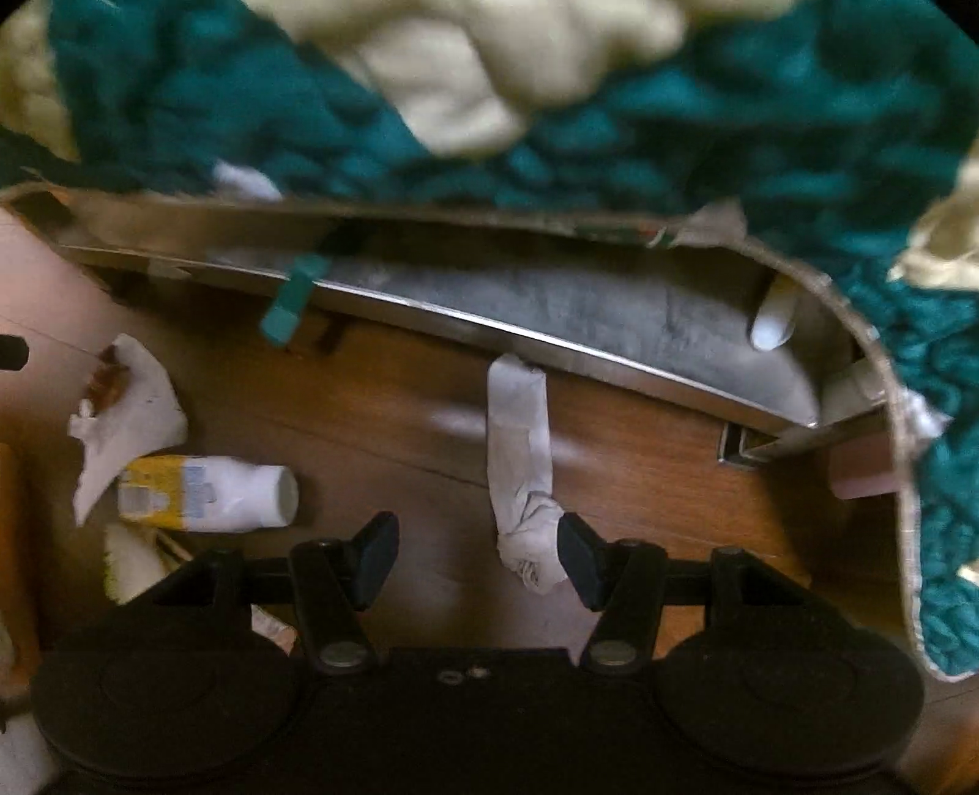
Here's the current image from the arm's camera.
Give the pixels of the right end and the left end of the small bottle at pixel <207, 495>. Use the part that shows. <298, 498> and <118, 489>
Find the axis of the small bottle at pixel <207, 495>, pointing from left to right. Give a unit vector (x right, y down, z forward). [0.99, -0.02, 0.10]
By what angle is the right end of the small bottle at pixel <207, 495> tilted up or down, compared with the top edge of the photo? Down by 3°
